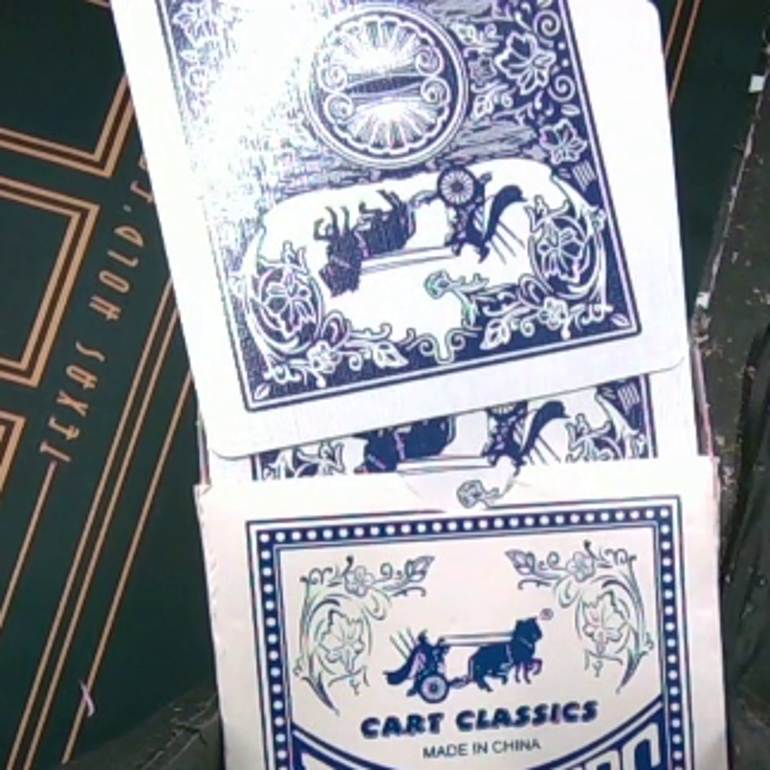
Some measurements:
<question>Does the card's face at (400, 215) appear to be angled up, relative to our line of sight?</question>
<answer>yep</answer>
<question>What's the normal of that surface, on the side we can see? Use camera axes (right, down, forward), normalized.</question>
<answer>[-0.03, -0.24, -0.97]</answer>
